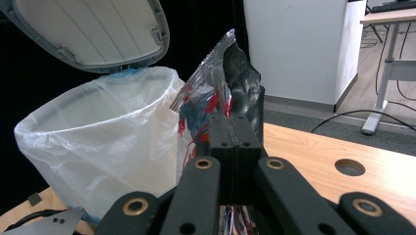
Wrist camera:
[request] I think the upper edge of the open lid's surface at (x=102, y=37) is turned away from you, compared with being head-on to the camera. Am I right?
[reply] No.
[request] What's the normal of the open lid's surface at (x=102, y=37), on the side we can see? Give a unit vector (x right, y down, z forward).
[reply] x=0.13, y=0.88, z=-0.45
